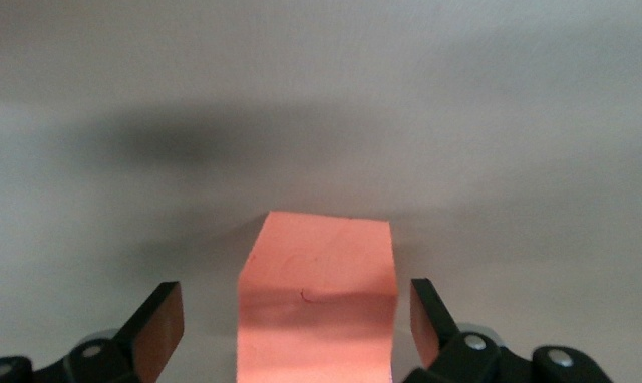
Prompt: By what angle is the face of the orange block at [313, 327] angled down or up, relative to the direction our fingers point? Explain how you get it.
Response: Normal (right, down, forward): [-0.06, 0.29, -0.96]
Fingers: [0.00, -0.24, 0.97]
Result: Down by 3 degrees

